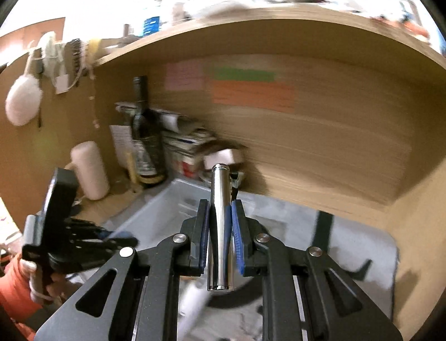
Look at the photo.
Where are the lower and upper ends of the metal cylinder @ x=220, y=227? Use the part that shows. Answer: x=219, y=290 and x=221, y=163
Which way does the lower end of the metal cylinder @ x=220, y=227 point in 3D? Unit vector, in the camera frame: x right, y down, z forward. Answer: (0.00, 0.74, -0.67)
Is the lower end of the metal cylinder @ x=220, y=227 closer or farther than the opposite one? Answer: Closer.
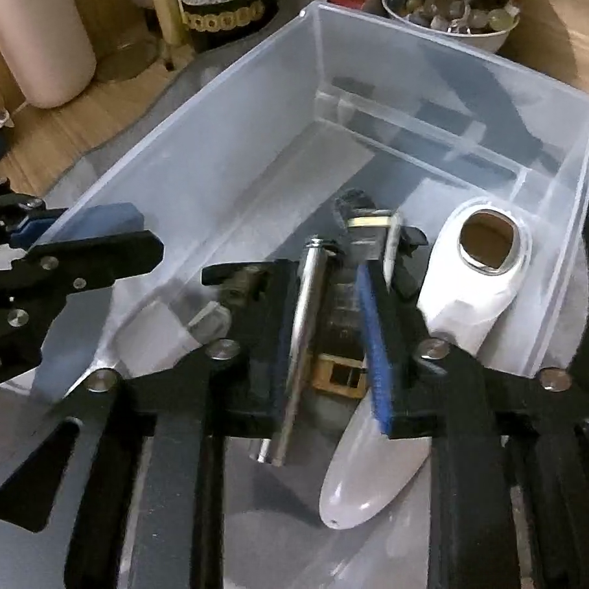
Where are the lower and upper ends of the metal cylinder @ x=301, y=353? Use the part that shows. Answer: x=280, y=467 and x=321, y=237
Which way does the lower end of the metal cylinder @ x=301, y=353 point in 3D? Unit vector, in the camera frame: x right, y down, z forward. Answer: (-0.18, 0.96, -0.22)
